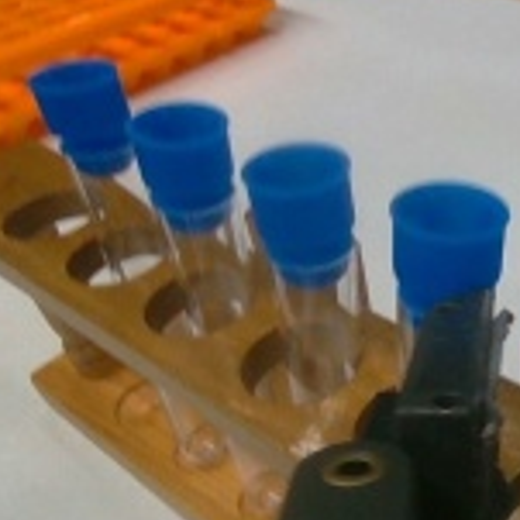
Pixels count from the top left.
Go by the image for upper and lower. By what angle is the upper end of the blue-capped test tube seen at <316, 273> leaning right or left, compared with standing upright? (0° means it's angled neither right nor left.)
Right by 5°.
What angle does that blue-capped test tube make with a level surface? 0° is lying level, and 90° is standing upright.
85°.
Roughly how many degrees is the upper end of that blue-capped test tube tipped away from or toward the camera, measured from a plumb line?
Toward the camera by 1°.
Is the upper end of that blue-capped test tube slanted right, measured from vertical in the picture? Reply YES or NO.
NO
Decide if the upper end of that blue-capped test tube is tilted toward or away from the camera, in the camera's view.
Toward the camera.
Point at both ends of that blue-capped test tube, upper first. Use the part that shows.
<295, 144> and <337, 399>
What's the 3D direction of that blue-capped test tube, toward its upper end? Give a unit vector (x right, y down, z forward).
[-0.16, -0.78, -0.60]
